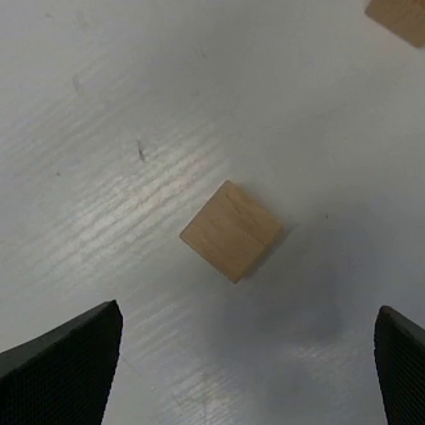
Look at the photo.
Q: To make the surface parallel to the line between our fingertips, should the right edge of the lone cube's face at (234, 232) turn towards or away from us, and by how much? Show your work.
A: Normal (right, down, forward): [-0.07, 0.01, -1.00]
Line between the fingertips: [0.99, 0.01, -0.11]
Result: turn it towards us by 2°
